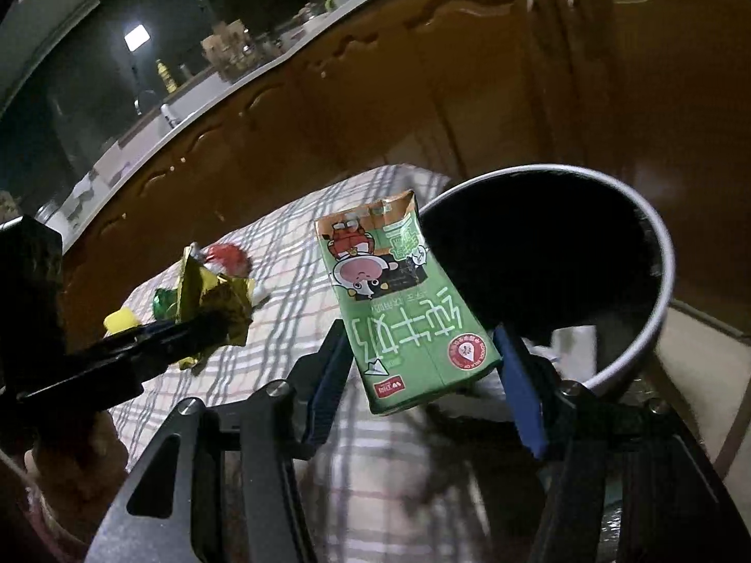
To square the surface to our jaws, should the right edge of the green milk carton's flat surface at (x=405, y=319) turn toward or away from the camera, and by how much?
Turn it away from the camera by 3 deg
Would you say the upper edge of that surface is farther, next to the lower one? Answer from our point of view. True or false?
True
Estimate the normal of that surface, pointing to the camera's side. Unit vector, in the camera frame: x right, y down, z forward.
x=-0.18, y=-0.48, z=-0.86
